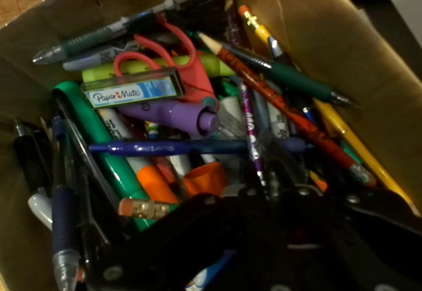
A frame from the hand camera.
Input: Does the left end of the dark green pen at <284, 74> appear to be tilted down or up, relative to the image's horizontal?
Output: up
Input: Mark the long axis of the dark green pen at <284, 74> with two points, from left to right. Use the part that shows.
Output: <217, 42> and <356, 109>
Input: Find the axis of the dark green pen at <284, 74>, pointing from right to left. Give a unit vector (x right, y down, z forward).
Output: x=-0.87, y=-0.47, z=0.13
